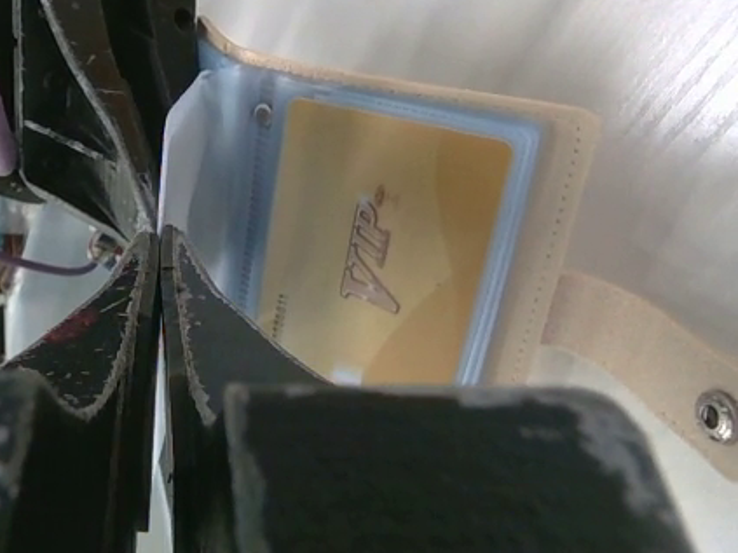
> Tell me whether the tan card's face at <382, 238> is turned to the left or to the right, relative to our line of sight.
left
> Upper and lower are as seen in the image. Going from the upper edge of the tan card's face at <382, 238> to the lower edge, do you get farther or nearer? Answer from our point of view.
farther
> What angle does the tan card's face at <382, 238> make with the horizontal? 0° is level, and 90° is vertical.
29 degrees
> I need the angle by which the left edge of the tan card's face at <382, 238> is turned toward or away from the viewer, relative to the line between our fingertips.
away by 44 degrees
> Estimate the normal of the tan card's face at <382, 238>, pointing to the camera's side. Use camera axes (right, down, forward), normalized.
x=-0.47, y=0.24, z=-0.85
